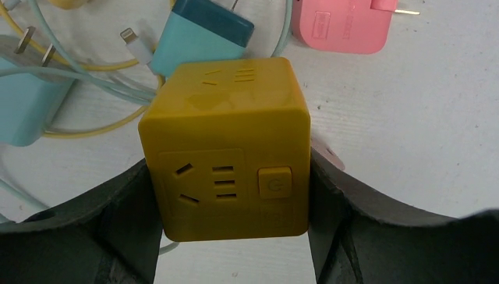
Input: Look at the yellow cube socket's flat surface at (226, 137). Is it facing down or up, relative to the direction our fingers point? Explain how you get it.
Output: Normal (right, down, forward): x=0.00, y=0.52, z=-0.86
Fingers: x=0.00, y=-0.83, z=0.56
Result: Up.
